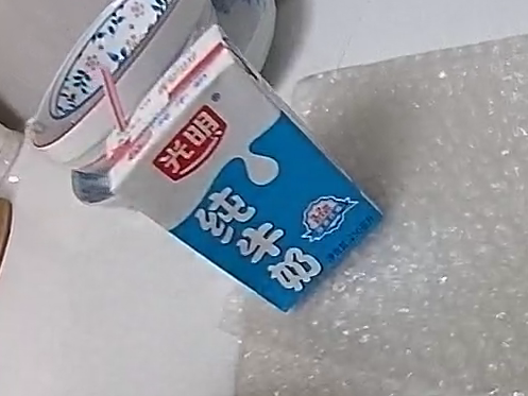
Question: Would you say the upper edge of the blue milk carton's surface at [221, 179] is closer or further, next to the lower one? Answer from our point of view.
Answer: Closer

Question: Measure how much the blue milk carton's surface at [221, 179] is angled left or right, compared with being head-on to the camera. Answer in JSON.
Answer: {"direction": "right", "degrees": 14}

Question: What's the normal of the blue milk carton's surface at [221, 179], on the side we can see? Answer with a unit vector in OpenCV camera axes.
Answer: (0.27, 0.53, -0.81)

